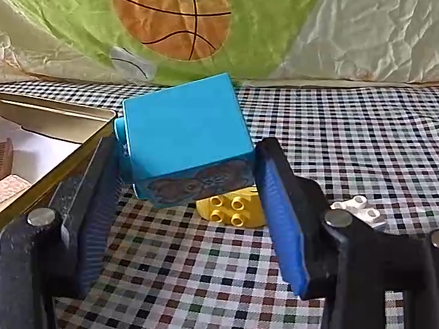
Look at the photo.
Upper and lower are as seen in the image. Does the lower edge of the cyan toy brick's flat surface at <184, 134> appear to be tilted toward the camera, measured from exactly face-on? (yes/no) Yes
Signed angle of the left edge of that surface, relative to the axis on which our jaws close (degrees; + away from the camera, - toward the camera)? 11
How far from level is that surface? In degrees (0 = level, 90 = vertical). 35°
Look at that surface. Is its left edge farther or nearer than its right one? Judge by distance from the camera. Farther
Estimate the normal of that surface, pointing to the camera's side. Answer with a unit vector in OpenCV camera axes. x=-0.11, y=-0.37, z=-0.92
